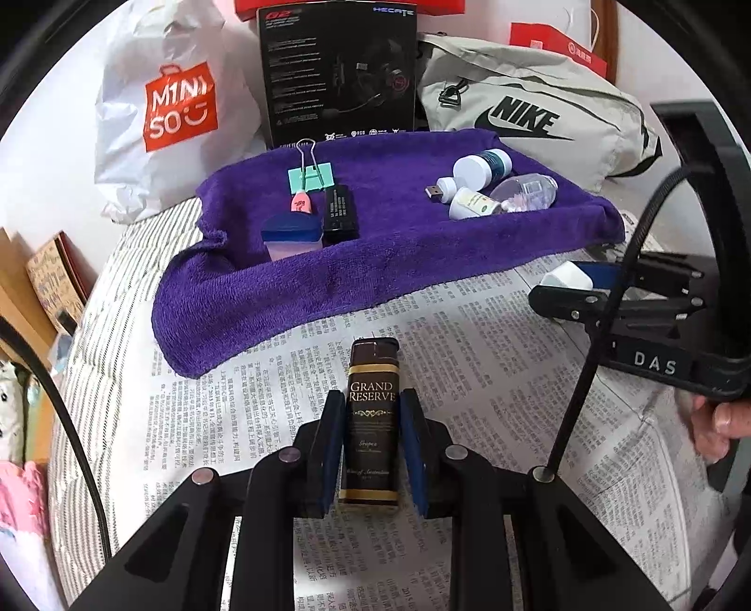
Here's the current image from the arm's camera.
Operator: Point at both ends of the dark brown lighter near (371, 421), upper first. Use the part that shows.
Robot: (376, 336) and (366, 505)
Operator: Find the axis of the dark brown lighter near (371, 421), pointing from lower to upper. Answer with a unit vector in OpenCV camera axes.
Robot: x=0.05, y=-0.79, z=0.61
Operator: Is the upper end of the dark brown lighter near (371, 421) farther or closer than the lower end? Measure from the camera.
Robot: farther
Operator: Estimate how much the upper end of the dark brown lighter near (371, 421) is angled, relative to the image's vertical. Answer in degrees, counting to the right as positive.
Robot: 4
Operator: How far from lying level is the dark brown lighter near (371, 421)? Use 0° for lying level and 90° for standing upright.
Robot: 5°
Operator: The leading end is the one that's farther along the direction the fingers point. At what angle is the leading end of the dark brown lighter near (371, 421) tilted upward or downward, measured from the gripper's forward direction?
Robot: 41° upward
